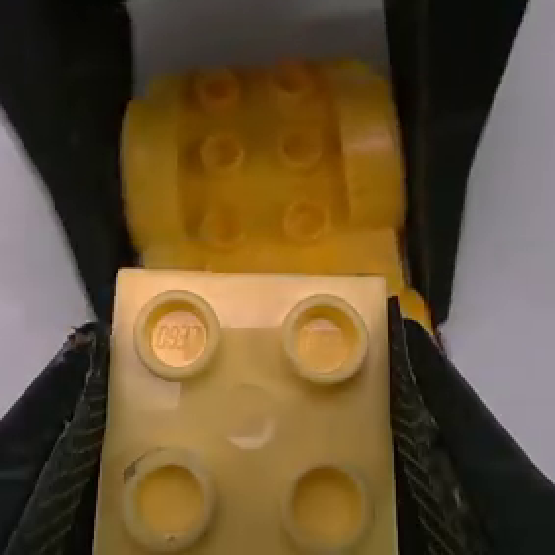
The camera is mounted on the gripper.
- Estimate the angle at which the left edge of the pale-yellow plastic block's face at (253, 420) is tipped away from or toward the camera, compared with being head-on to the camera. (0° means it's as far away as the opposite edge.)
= 3 degrees away from the camera
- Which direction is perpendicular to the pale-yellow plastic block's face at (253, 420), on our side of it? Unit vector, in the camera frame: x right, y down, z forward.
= (-0.03, -0.15, -0.99)
